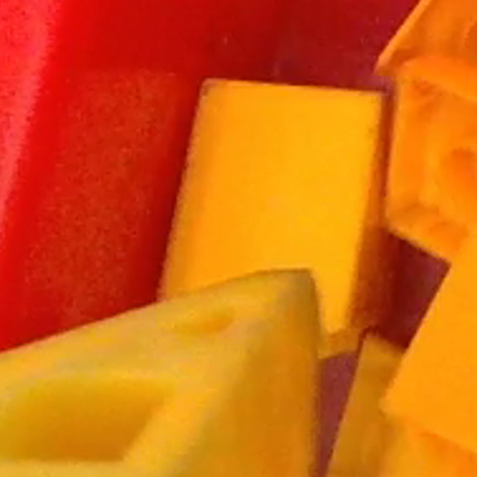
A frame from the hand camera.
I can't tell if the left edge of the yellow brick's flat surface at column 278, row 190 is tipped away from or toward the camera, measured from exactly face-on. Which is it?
Away
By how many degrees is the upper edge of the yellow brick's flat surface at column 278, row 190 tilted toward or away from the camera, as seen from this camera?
4° away
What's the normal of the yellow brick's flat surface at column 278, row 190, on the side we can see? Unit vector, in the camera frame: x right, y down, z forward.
(-0.33, -0.03, -0.95)
